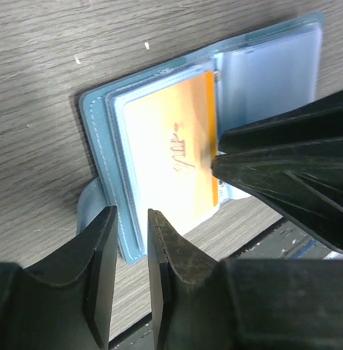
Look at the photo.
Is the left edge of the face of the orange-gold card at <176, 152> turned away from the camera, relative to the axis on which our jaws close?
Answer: No
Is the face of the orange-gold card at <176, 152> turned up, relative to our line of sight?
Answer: No
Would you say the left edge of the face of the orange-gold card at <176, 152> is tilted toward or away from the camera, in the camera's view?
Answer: Toward
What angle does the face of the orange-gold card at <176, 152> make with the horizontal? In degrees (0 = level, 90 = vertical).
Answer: 2 degrees
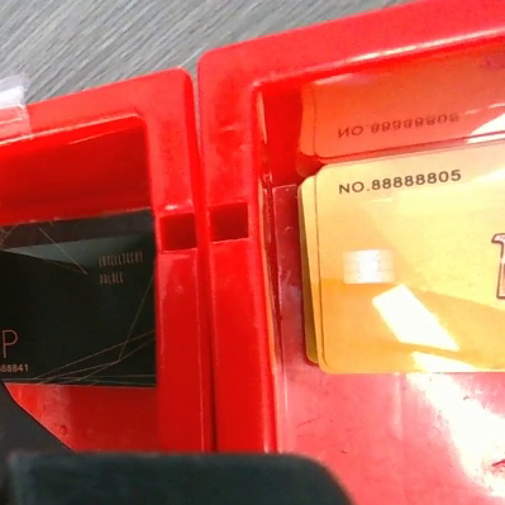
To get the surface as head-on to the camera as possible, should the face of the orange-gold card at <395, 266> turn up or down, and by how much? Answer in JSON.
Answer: {"turn": "down", "degrees": 5}
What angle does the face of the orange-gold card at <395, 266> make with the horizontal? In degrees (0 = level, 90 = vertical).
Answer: 3 degrees
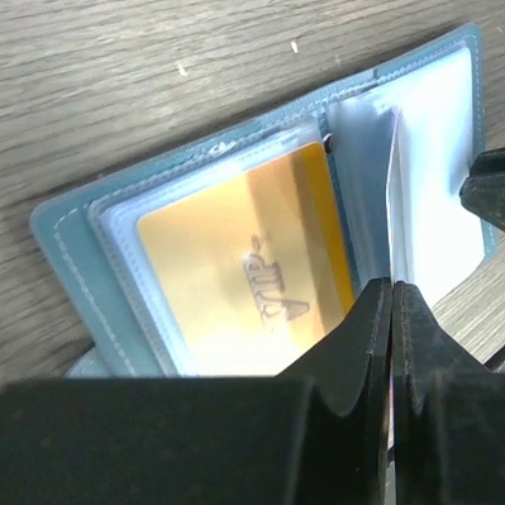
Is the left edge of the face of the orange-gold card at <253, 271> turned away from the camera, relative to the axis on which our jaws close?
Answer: No
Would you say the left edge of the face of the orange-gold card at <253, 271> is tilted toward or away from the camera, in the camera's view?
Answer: Toward
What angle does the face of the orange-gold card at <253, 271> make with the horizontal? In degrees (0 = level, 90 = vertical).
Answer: 1 degree
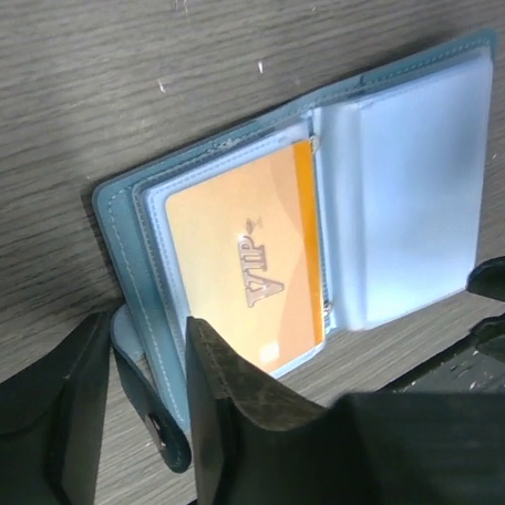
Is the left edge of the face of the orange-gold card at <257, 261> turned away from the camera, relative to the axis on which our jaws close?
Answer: No
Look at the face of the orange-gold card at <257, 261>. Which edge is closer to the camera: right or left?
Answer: Left
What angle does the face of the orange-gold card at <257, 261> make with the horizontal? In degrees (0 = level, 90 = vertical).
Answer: 2 degrees
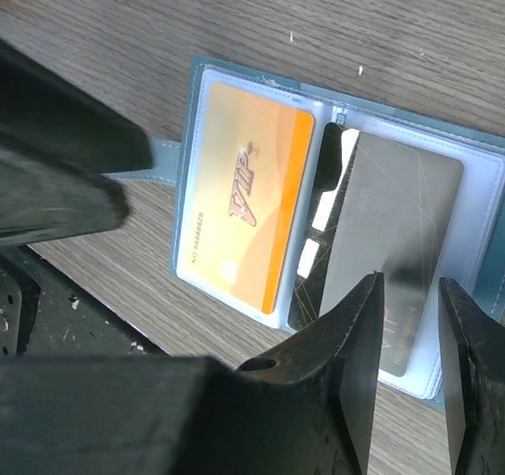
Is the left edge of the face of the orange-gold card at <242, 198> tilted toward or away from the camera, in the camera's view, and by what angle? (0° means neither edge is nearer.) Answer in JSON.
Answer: {"direction": "away", "degrees": 46}
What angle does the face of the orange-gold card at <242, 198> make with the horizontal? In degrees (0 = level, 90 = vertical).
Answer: 2 degrees
